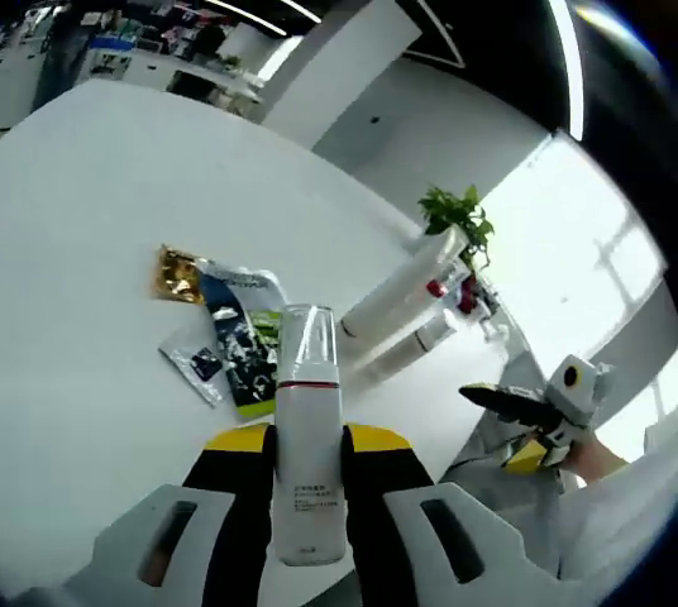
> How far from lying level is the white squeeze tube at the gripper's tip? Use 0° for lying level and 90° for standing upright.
11 deg
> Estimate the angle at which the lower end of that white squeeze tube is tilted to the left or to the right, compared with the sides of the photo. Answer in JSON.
{"direction": "right", "degrees": 1}
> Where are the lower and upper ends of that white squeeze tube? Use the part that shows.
x=310, y=566 and x=306, y=305
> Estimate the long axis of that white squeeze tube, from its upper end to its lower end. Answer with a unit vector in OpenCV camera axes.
x=0.08, y=0.84, z=-0.53
